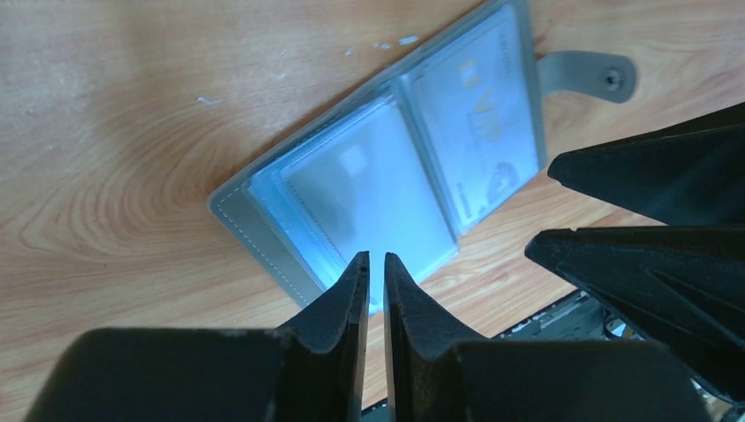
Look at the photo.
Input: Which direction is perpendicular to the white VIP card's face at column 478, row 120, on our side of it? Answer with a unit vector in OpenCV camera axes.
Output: [0.50, 0.37, -0.78]
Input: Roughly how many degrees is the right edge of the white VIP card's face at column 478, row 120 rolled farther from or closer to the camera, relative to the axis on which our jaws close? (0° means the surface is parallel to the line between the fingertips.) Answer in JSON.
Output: {"direction": "farther", "degrees": 31}
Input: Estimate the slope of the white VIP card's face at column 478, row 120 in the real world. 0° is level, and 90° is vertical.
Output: 2 degrees
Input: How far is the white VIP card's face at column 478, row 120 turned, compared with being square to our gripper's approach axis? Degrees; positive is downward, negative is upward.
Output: -26
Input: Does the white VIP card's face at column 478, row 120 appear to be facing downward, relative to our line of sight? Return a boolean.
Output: true
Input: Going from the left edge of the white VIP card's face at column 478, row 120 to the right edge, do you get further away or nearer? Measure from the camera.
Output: further away
